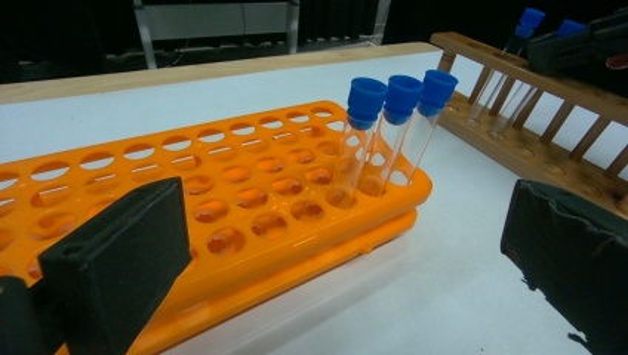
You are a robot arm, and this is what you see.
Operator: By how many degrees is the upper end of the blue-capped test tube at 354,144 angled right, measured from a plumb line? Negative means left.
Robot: 2
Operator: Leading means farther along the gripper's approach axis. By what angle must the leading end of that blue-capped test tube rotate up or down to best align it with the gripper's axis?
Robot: turn it up by 62 degrees
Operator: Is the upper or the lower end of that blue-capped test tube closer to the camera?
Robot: upper
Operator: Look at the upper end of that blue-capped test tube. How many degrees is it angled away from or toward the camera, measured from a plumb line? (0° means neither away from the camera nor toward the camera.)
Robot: toward by 5 degrees
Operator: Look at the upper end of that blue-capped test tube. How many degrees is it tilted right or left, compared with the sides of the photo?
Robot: right by 14 degrees
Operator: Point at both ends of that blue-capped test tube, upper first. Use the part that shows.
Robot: 371,78 and 338,207
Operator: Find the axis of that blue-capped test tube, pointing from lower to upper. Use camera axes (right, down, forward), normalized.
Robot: [0.11, -0.69, -0.71]
